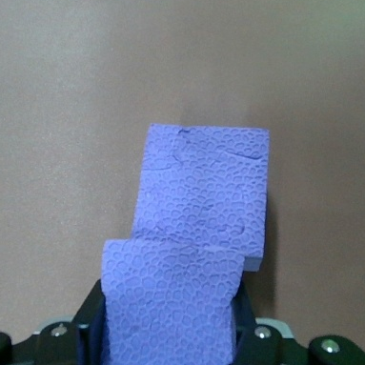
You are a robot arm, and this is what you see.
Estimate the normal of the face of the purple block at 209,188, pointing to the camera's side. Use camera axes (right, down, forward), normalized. (-0.12, -0.24, -0.96)
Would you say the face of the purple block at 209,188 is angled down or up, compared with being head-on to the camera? up
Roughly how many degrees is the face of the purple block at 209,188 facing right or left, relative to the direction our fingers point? left by 5°
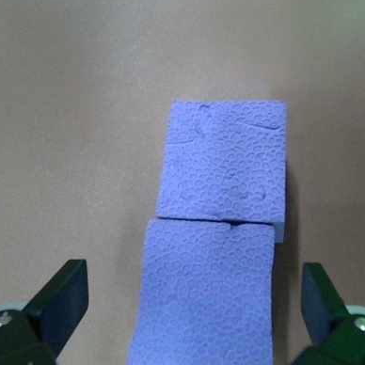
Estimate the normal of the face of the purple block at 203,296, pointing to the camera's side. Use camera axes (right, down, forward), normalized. (-0.14, -0.37, -0.92)
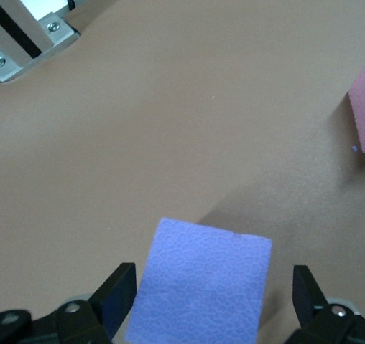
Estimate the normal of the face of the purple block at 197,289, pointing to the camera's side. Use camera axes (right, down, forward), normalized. (-0.18, -0.38, -0.91)
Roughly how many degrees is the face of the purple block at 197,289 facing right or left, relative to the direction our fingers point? left by 1°
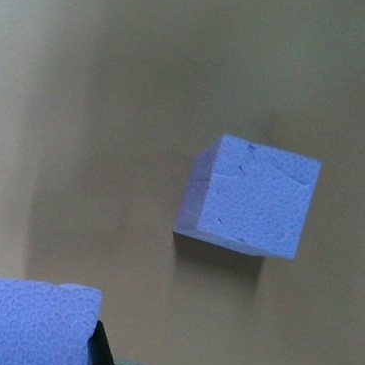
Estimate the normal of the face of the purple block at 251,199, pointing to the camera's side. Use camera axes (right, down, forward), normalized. (0.28, -0.10, -0.95)
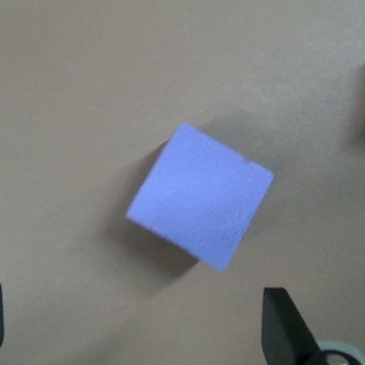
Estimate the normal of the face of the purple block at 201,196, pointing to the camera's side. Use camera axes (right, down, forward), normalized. (0.16, -0.08, -0.98)
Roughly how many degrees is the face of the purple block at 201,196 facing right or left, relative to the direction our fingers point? right by 7°
